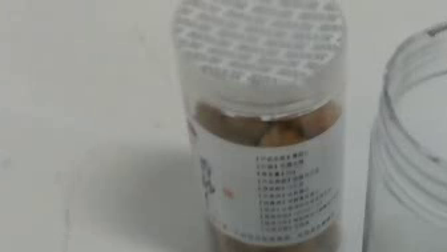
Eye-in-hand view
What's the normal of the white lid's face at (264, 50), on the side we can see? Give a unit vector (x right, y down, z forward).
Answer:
x=-0.07, y=-0.70, z=-0.71
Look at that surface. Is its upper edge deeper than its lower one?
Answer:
yes
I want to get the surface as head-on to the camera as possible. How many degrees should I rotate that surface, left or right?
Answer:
turn it right by 2°
